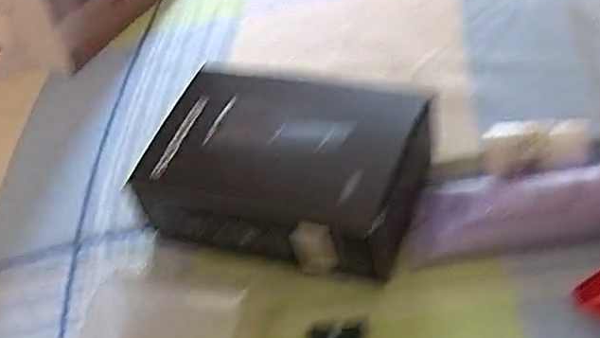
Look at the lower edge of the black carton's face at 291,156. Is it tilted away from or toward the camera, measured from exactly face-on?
Toward the camera

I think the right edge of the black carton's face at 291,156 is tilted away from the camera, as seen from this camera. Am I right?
No

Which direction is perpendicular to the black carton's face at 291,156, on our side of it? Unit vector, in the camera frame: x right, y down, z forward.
(-0.23, -0.64, -0.73)

